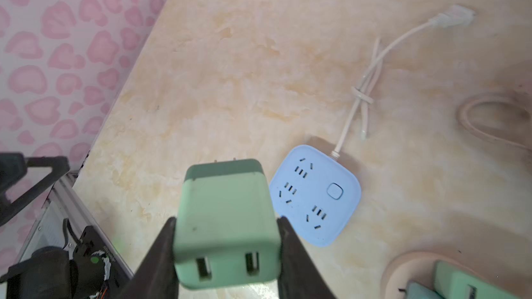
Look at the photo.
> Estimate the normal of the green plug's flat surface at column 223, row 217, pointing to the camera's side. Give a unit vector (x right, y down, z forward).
[0.03, -0.78, -0.62]
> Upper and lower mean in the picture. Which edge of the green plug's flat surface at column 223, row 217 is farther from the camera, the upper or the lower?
Upper
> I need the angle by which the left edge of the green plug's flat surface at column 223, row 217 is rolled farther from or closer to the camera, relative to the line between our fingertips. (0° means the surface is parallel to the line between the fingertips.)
4 degrees farther
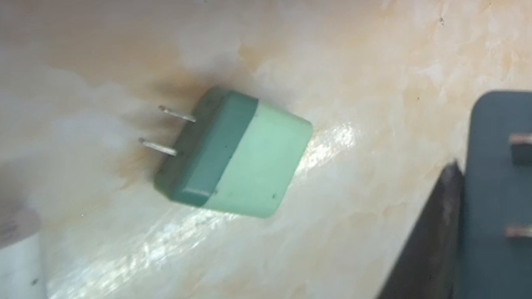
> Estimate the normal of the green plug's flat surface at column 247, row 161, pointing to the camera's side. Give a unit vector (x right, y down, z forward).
[0.44, 0.23, -0.86]
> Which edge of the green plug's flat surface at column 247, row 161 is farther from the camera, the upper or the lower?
Lower
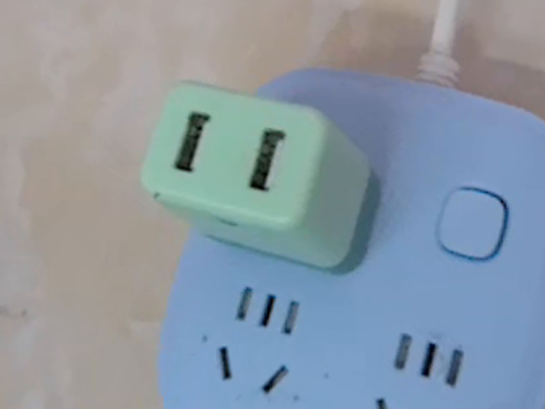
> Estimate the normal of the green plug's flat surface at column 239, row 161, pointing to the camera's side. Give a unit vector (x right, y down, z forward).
[-0.34, -0.24, -0.91]
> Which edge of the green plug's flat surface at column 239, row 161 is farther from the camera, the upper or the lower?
Upper
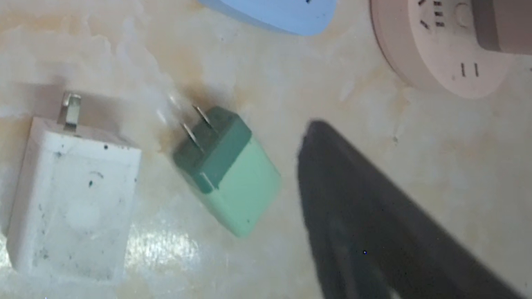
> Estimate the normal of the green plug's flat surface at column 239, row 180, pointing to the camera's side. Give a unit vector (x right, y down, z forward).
[0.62, 0.25, -0.75]
